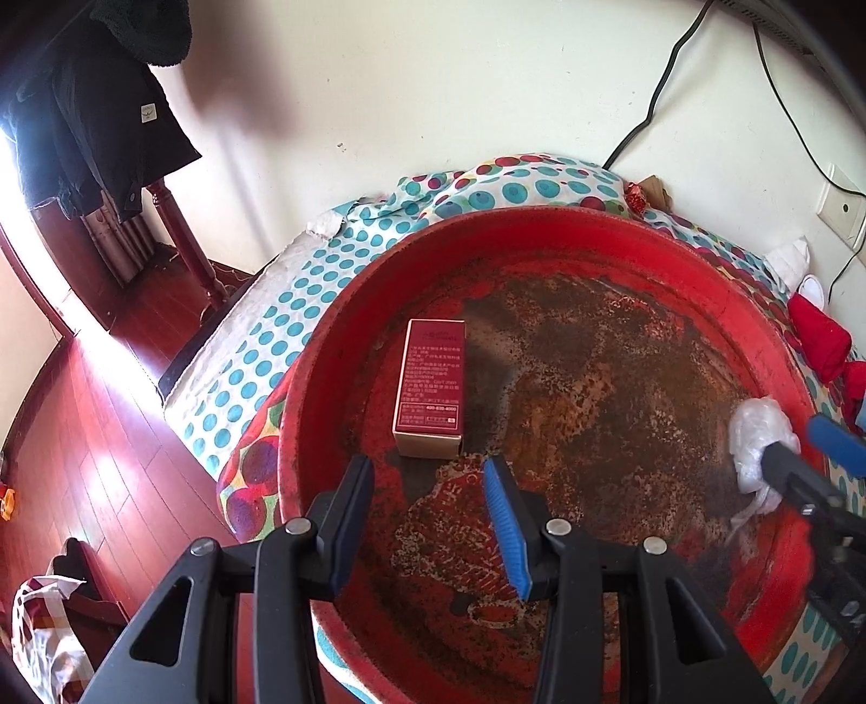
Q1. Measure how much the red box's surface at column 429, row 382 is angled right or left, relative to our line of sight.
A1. 3° left

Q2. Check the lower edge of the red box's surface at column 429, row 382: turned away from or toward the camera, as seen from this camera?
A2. toward the camera

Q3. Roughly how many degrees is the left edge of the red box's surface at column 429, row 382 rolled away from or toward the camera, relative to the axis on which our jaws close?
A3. 4° away from the camera

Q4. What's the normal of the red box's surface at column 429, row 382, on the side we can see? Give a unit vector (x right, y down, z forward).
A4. (-0.04, -0.61, -0.79)

